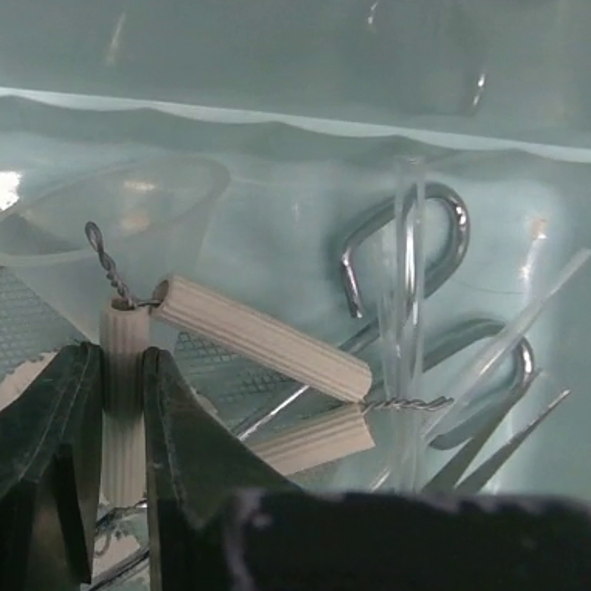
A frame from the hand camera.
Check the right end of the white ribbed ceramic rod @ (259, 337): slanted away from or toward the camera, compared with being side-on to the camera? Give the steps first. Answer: Ends: right (369, 387); left (156, 291)
Axis, left to right (right, down, forward): (0.74, 0.37, 0.56)
Result: Away.
